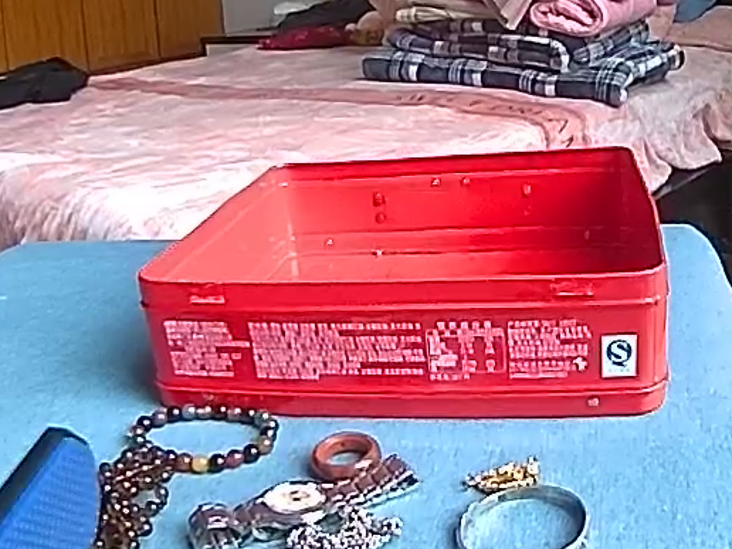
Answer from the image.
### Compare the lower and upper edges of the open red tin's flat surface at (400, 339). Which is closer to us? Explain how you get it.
Normal (right, down, forward): x=-0.22, y=0.35, z=-0.91
Result: upper

